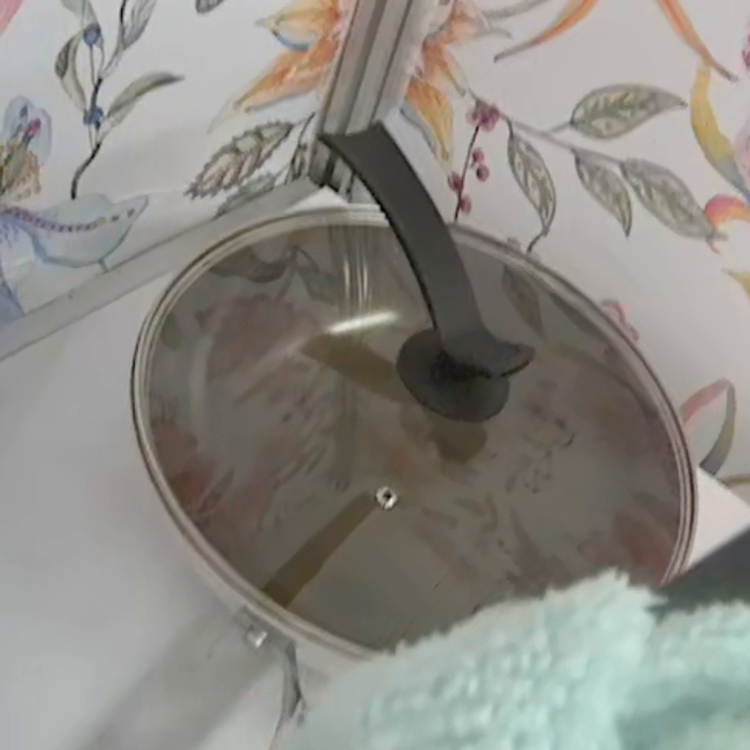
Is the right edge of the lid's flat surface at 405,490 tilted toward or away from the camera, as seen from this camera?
Away from the camera.
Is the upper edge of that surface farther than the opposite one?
Yes.
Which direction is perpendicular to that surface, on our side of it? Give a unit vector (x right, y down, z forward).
(0.26, -0.70, -0.67)
